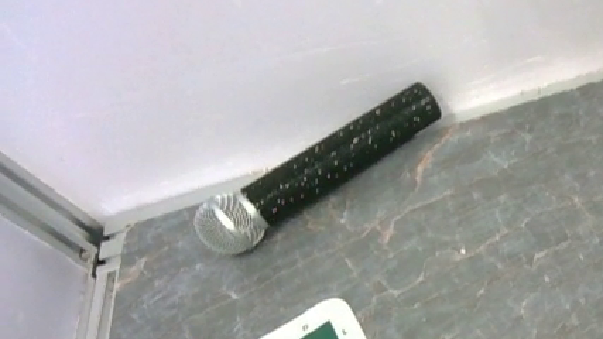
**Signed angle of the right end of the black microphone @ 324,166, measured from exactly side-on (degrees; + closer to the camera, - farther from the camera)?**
-6

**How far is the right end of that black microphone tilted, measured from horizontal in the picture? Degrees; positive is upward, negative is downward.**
32

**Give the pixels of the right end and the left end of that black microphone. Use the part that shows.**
434,98 and 204,241

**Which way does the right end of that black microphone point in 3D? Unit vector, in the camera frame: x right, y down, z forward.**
(0.82, -0.57, 0.07)

